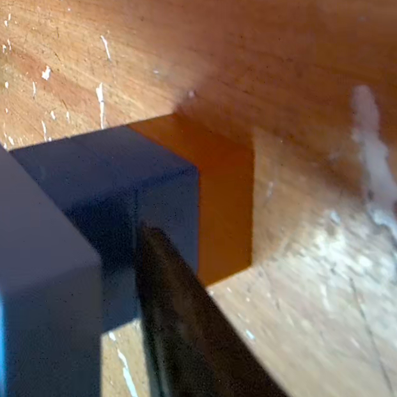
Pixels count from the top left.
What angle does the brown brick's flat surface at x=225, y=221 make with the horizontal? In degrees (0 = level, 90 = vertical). 87 degrees
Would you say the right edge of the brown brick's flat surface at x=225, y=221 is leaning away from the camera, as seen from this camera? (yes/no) yes
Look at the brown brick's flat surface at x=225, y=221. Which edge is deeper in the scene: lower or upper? lower
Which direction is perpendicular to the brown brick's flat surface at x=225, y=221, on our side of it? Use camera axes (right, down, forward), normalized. [0.64, 0.40, -0.65]
